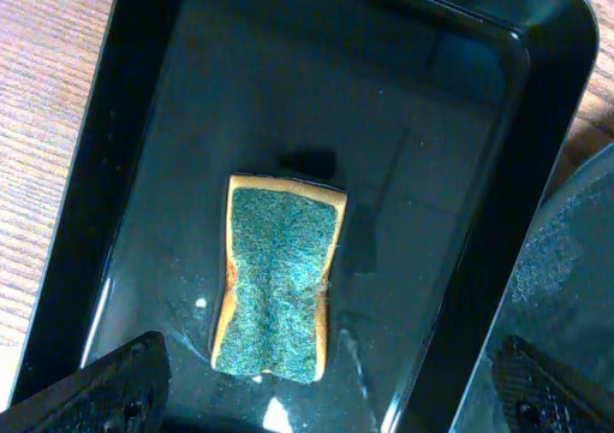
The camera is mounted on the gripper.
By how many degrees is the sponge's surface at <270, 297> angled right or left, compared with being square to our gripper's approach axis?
5 deg right
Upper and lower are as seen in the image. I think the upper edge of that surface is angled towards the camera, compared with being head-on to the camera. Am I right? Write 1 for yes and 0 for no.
1
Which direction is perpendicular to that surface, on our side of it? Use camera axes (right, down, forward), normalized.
(0.01, 0.19, -0.98)
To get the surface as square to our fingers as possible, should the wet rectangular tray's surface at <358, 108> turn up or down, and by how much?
turn it 19 deg down
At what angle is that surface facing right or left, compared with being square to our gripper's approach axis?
4 deg right
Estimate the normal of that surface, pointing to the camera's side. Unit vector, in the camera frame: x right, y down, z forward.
(0.01, 0.13, -0.99)
